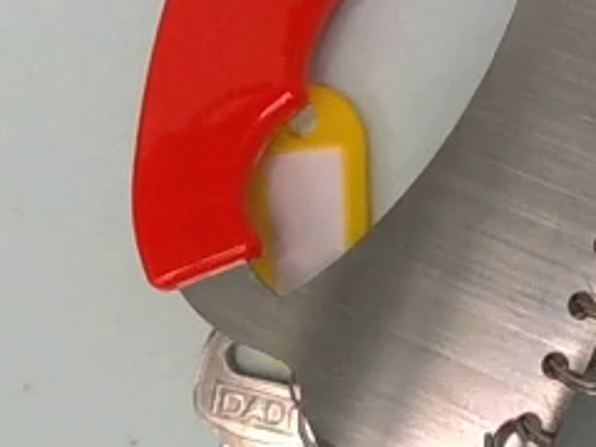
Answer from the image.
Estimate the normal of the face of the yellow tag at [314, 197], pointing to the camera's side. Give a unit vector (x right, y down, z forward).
x=-0.34, y=-0.05, z=-0.94
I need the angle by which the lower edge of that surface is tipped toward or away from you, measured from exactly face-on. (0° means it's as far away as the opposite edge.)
5 degrees toward
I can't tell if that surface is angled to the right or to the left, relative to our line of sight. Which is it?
left
